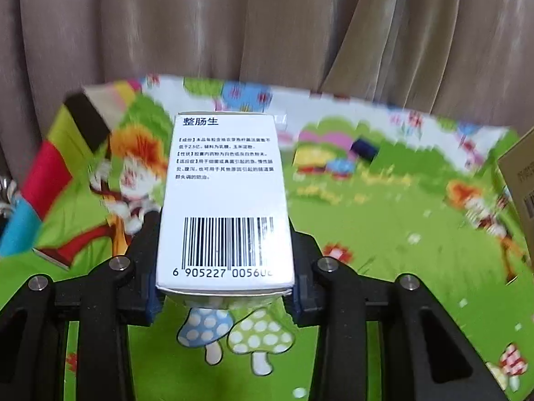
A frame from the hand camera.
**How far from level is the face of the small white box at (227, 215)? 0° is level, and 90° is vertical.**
24 degrees.

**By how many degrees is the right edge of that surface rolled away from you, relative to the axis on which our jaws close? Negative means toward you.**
0

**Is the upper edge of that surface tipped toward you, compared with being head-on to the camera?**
No.

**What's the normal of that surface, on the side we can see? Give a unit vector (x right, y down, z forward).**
x=0.14, y=-0.42, z=-0.90

